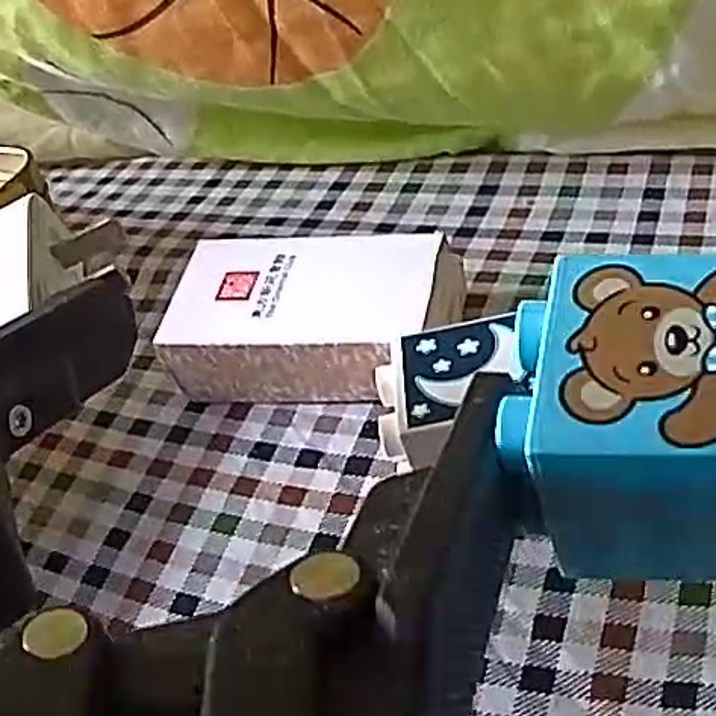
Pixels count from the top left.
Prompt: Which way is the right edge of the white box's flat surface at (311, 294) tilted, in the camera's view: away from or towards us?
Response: Towards us.

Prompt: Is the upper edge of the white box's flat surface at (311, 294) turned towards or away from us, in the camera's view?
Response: Away from us.

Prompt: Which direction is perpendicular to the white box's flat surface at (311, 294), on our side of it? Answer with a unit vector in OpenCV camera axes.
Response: [-0.28, -0.65, -0.70]

